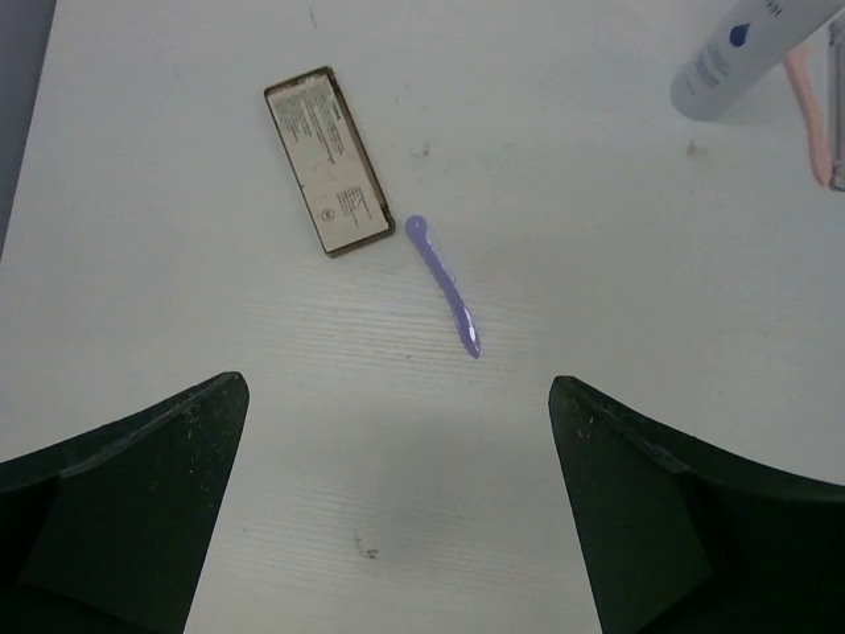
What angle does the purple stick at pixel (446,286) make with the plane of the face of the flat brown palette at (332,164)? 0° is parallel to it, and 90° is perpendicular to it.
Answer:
0 deg
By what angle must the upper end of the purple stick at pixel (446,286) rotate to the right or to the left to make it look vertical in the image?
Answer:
turn it right by 28 deg
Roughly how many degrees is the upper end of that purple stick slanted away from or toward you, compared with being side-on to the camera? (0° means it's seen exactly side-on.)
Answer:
away by 8 deg
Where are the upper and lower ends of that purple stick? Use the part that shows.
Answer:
(409,217) and (482,356)
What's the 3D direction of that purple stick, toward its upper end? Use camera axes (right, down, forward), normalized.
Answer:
[-0.45, -0.88, 0.11]
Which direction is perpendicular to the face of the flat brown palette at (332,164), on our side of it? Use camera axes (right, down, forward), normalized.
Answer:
[0.00, -0.13, -0.99]
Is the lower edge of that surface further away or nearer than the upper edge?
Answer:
nearer
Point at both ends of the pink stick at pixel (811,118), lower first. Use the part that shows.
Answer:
(827,185) and (794,47)
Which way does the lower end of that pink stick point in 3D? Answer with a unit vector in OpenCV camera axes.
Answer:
[0.14, 0.98, -0.13]
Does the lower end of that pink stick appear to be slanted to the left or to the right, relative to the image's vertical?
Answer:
right
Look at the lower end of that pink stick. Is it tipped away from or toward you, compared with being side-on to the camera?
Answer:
toward
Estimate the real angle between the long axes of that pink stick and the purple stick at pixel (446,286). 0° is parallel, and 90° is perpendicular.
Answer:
19 deg
